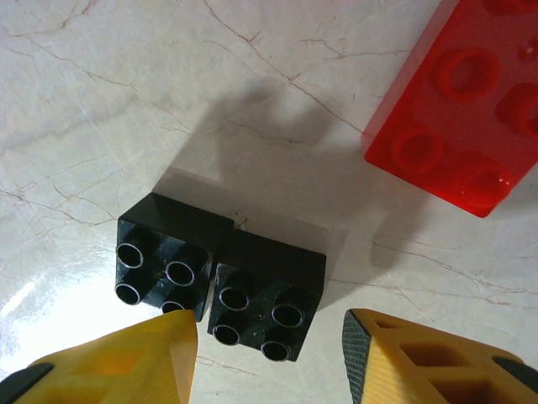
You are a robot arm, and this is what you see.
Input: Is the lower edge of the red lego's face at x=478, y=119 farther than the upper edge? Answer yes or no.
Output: yes
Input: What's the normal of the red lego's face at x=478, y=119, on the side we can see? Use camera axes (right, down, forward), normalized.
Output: [-0.29, 0.40, -0.87]
